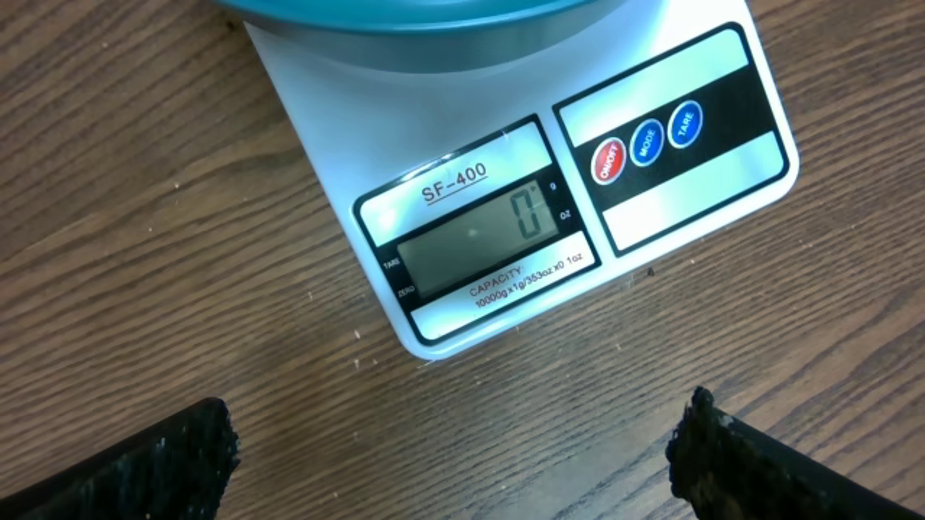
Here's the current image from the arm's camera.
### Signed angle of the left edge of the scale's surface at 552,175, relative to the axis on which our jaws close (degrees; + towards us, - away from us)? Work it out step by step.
Normal (right, down, forward): [0.04, 0.11, -0.99]
Line between the fingertips: [1.00, 0.01, 0.00]
Result: 3

